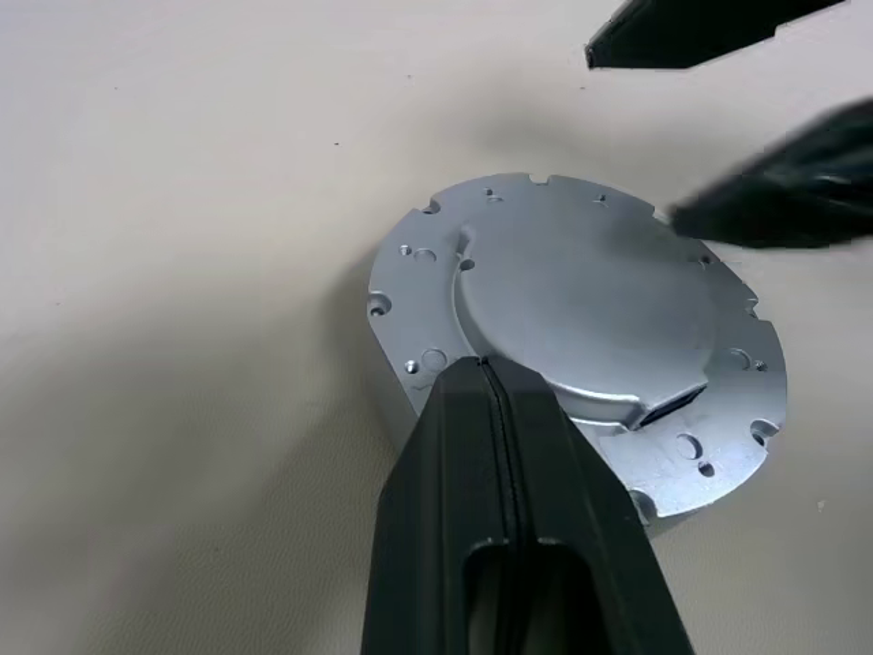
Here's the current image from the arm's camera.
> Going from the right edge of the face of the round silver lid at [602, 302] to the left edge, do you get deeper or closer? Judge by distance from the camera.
Closer.
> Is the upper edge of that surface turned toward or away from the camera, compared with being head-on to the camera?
Away.
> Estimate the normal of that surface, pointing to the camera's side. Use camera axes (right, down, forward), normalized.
(0.10, -0.61, -0.79)
